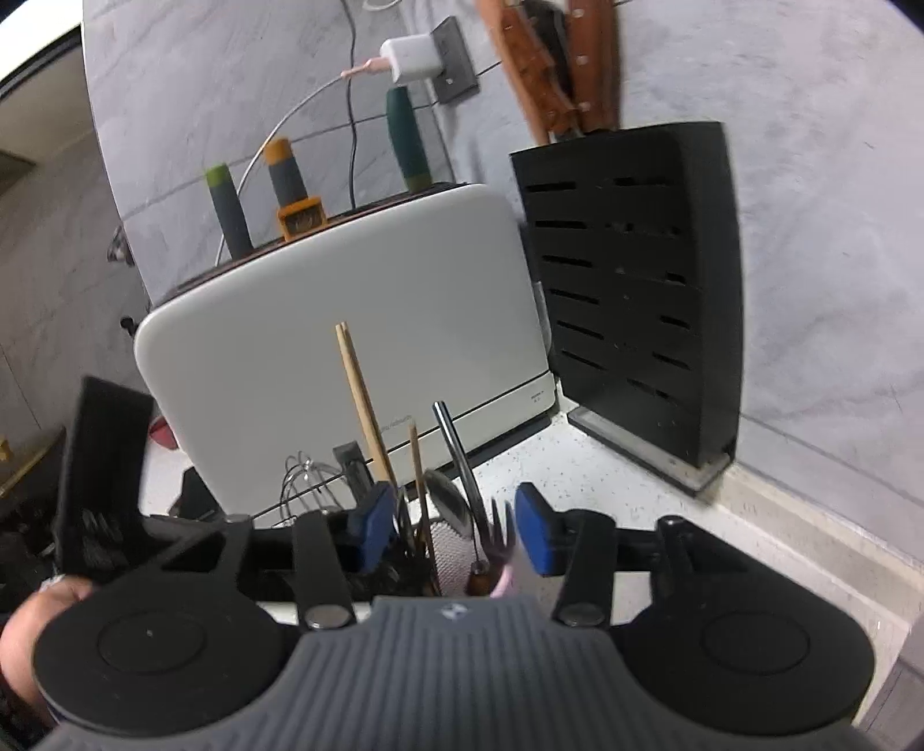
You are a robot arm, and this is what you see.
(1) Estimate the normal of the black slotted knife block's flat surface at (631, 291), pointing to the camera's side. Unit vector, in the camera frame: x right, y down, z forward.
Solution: [-0.86, 0.41, -0.31]
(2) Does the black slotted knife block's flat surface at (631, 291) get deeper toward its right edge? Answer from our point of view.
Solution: No.
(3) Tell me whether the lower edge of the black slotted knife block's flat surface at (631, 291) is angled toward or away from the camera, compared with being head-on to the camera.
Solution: Away.
